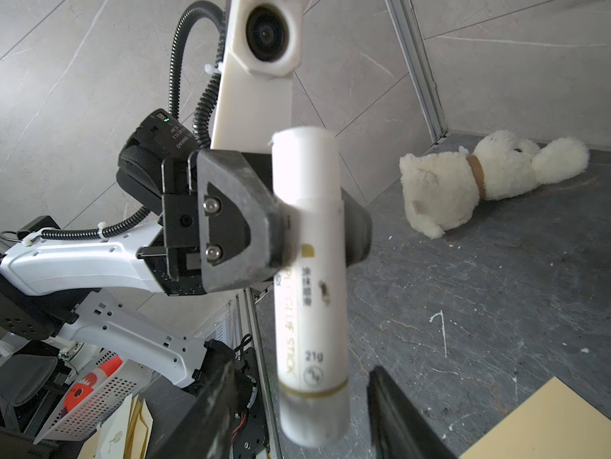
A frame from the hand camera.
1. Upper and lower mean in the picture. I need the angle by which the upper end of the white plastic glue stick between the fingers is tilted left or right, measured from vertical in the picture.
0 deg
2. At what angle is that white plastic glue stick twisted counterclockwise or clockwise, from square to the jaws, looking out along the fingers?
0 deg
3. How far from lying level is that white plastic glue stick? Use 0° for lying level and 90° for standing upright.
43 deg
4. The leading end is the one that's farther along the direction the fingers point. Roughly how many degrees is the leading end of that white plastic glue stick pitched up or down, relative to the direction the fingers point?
64 deg up
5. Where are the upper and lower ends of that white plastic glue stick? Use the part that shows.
(x=311, y=127) and (x=312, y=446)
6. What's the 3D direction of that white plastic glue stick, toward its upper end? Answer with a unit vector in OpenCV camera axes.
(-0.01, -1.00, 0.00)
